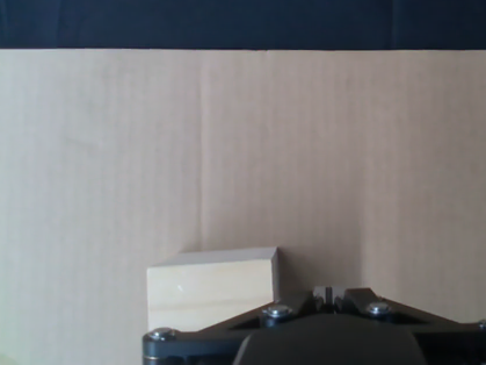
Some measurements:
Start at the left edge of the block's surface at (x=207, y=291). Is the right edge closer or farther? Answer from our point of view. Closer
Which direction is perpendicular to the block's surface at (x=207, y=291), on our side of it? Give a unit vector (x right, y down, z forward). (-0.11, -0.02, -0.99)
